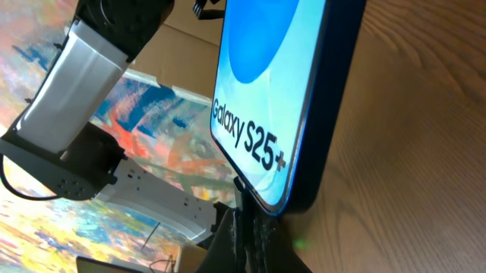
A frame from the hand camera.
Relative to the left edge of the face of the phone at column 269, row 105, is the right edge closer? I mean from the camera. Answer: yes
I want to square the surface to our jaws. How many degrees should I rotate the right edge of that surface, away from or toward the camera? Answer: turn it 69° away from the camera
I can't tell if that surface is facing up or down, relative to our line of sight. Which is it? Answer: up
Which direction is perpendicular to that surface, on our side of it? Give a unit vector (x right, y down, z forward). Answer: x=-0.93, y=-0.09, z=-0.35
